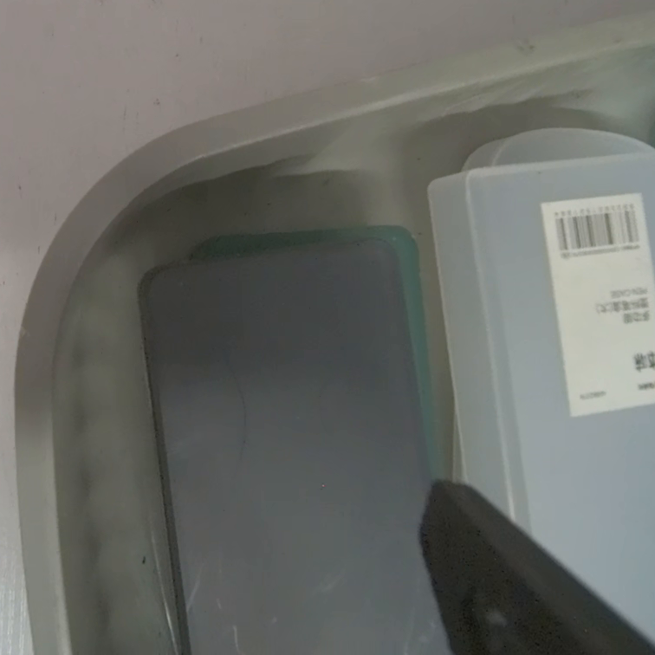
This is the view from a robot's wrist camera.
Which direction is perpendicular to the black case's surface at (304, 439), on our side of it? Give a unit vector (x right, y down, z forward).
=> x=0.45, y=0.12, z=-0.88
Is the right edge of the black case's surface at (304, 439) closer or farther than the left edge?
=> Farther
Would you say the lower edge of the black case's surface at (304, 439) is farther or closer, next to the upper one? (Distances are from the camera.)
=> Farther
